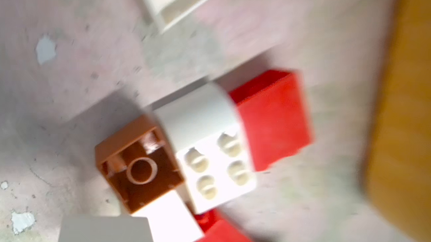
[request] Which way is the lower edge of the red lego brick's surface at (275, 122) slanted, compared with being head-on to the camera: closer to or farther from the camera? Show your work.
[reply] Normal (right, down, forward): [0.47, 0.30, -0.83]
Result: Farther
